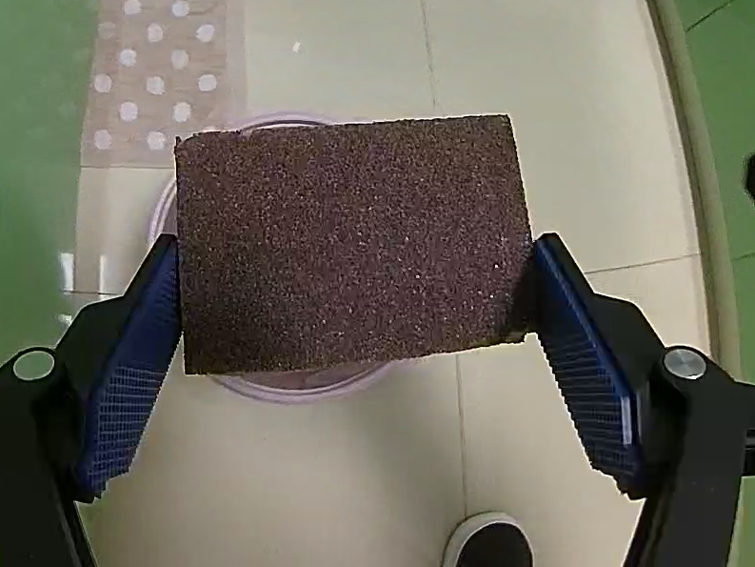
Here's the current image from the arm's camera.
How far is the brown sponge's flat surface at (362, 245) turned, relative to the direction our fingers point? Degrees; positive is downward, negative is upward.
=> -37
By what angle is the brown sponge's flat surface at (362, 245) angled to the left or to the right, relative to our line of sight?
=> 5° right
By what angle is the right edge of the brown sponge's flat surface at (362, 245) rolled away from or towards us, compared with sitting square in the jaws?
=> 4° away
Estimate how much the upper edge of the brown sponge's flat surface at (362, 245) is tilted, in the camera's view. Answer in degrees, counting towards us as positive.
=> -7
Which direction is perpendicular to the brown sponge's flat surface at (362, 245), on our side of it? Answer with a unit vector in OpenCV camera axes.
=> (0.11, -0.06, -0.99)
